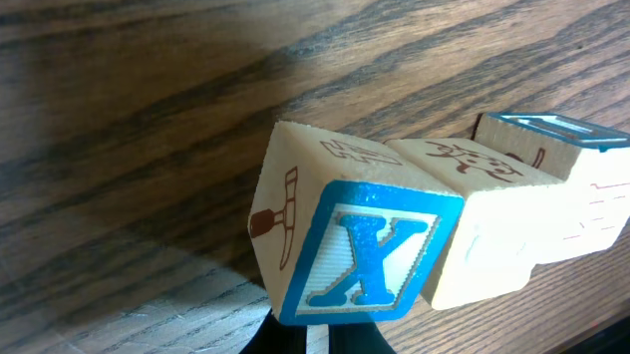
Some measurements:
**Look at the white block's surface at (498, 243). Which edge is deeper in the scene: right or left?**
Right

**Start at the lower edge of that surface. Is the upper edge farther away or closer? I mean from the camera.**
Closer

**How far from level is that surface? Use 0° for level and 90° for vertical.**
1°

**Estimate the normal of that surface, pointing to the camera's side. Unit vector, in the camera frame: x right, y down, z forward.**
(0.34, 0.40, -0.85)

